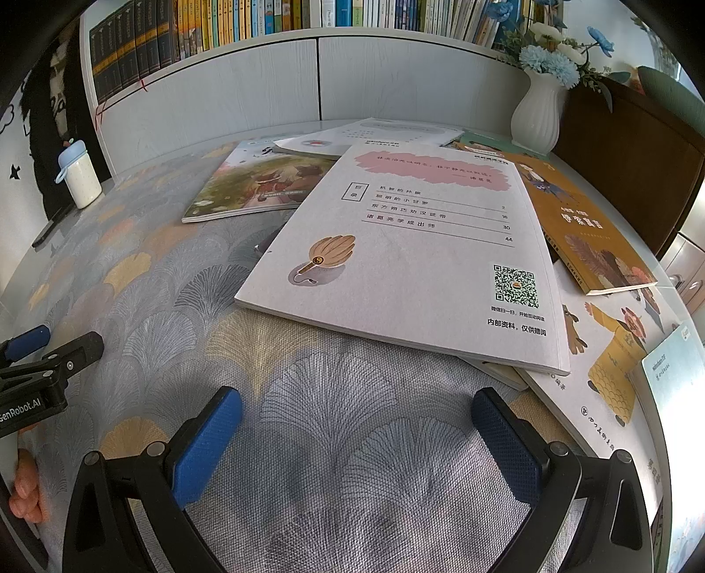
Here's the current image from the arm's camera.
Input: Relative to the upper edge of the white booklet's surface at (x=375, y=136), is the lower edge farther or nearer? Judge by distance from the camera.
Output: nearer
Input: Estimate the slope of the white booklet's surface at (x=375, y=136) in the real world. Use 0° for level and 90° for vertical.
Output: 6 deg
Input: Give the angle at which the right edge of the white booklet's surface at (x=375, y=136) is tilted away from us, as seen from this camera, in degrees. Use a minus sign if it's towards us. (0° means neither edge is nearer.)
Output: -5
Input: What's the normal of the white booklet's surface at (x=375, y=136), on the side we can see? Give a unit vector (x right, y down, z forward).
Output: [-0.06, -0.71, -0.70]
